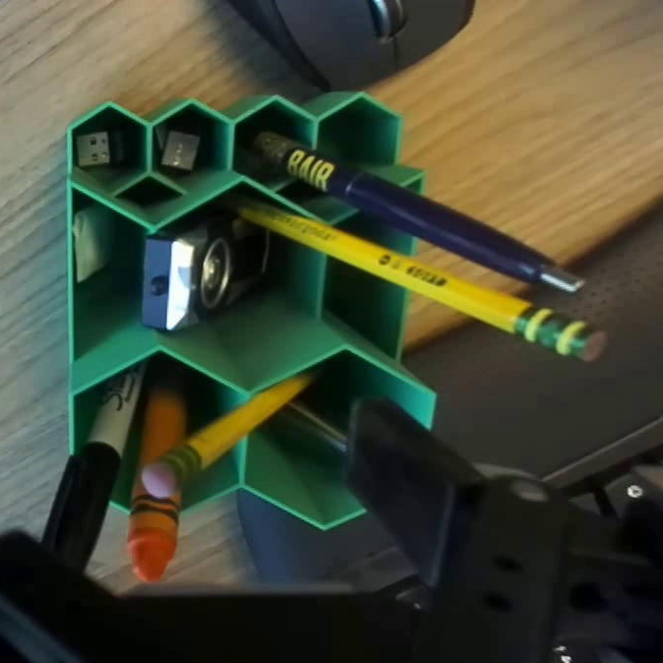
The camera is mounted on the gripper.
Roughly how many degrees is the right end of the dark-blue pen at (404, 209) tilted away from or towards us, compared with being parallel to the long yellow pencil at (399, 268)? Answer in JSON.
{"direction": "away", "degrees": 2}
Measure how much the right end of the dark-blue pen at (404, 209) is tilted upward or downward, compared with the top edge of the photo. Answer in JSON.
{"direction": "down", "degrees": 24}
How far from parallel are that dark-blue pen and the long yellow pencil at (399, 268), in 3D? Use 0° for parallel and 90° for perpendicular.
6 degrees
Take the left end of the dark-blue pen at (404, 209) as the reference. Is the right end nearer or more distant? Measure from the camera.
Nearer
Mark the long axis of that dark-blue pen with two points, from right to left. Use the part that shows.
(579, 287) and (254, 142)
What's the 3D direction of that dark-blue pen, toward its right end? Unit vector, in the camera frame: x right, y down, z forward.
(0.65, 0.49, -0.59)
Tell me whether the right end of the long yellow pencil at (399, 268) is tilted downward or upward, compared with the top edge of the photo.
Down
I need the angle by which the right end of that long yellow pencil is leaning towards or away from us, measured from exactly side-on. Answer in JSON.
{"direction": "towards", "degrees": 40}
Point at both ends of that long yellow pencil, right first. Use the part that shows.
(602, 351) and (230, 200)
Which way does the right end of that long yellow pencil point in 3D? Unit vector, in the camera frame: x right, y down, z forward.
(0.67, 0.40, -0.63)
